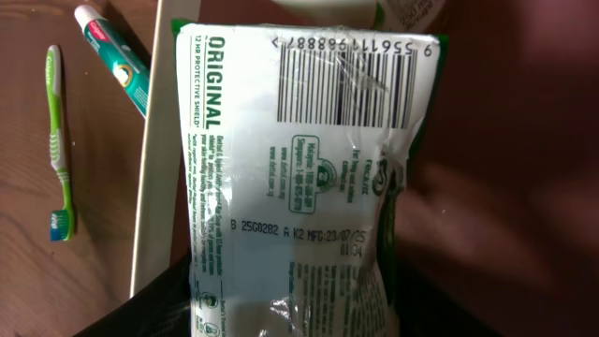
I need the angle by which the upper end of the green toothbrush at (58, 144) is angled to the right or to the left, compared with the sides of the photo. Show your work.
Ends: upper (48, 44); lower (68, 239)
Result: Left by 6°.
